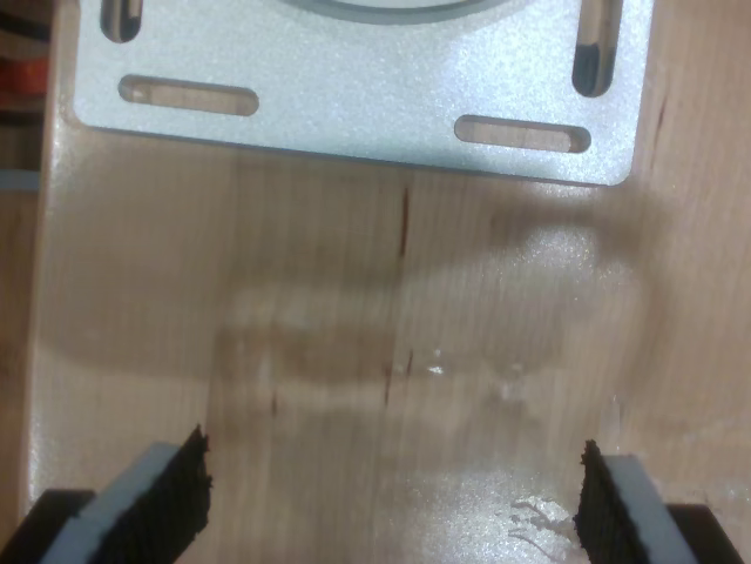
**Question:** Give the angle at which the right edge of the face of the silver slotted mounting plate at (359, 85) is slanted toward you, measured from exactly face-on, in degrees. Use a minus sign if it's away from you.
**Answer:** 2

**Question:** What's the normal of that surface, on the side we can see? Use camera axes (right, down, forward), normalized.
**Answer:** [-0.01, 0.12, -0.99]

